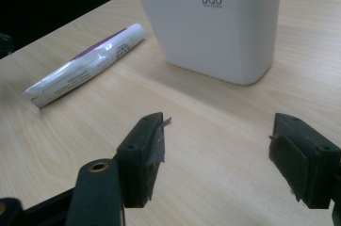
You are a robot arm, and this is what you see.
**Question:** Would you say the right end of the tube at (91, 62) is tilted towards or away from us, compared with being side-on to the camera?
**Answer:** Away from us.

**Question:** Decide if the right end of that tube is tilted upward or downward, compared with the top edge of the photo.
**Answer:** Upward.

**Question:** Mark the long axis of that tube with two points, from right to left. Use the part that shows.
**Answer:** (143, 29) and (29, 101)

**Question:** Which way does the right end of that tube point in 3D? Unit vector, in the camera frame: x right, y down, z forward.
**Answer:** x=0.66, y=-0.65, z=0.37

